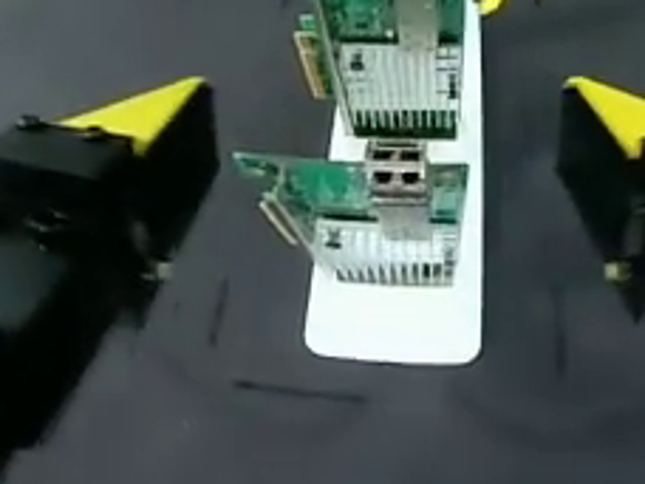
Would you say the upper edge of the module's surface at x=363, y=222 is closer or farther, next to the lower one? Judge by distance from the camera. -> closer
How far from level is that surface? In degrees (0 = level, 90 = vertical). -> 87 degrees
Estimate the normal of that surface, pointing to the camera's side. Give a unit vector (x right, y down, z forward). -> x=-0.08, y=0.94, z=-0.33
